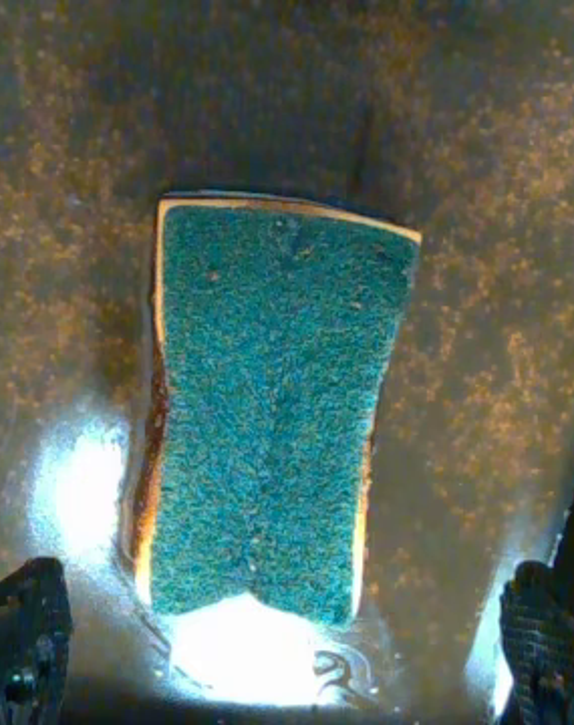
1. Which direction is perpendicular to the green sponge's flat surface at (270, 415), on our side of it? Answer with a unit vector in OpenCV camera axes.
(0.07, 0.22, -0.97)
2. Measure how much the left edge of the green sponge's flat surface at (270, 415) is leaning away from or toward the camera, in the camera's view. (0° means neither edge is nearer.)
toward the camera by 3°
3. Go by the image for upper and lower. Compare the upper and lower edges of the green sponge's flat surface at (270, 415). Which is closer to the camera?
the upper edge
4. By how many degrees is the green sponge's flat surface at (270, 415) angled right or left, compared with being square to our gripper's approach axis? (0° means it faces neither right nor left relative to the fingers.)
right by 4°
